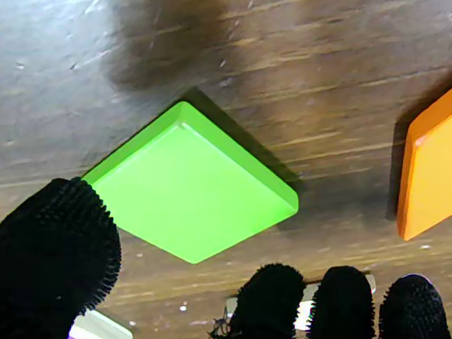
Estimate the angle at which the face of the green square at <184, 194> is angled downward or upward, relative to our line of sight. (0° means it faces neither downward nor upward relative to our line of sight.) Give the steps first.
Normal (right, down, forward): x=-0.05, y=0.74, z=-0.67
Result: 51 deg down

